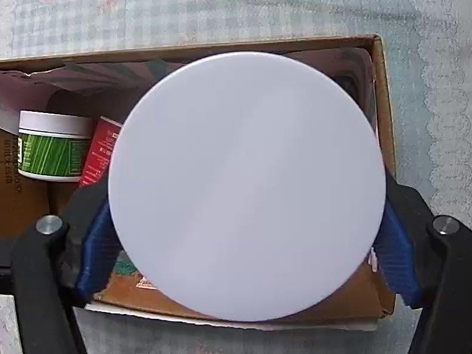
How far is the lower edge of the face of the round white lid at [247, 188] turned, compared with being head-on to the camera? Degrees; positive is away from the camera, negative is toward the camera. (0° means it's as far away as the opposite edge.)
4
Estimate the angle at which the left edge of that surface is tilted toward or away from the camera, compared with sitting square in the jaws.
2 deg away
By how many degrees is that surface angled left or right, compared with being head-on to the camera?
2 deg left
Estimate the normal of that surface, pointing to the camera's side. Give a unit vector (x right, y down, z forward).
[-0.06, 0.04, -1.00]
